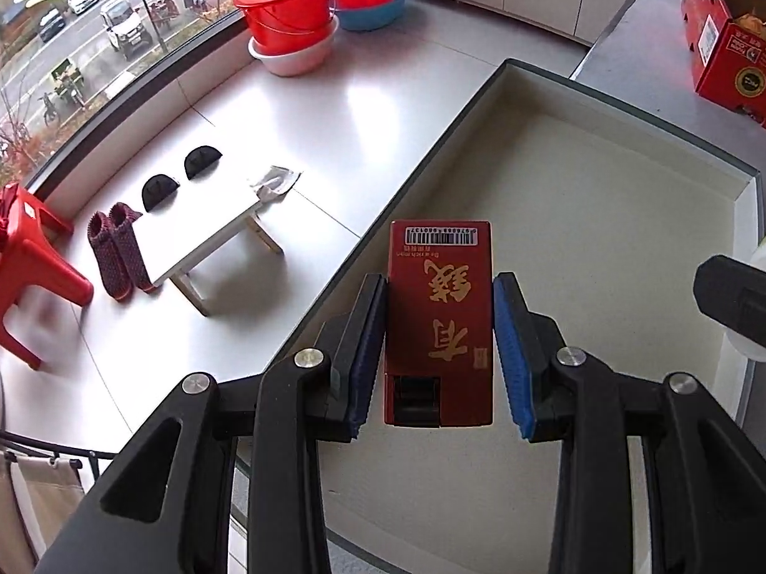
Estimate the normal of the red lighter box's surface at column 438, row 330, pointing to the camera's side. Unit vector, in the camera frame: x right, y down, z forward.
[-0.15, -0.17, -0.97]
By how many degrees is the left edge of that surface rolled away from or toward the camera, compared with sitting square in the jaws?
2 degrees away.
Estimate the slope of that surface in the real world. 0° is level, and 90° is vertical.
12 degrees.
